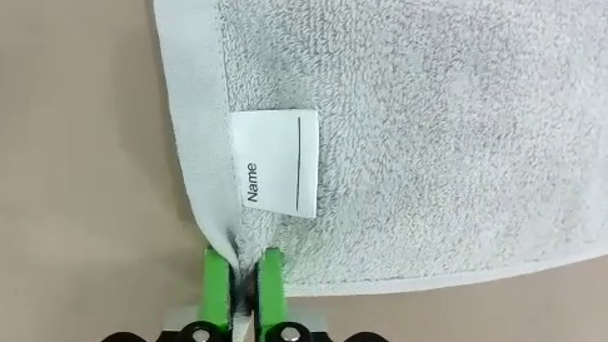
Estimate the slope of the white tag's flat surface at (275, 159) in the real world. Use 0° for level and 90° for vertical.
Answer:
2 degrees
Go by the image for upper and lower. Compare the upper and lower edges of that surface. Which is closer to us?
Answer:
upper
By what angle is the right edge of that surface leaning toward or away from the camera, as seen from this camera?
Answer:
7 degrees away
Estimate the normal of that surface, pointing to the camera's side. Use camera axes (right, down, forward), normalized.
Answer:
x=0.16, y=0.41, z=-0.90
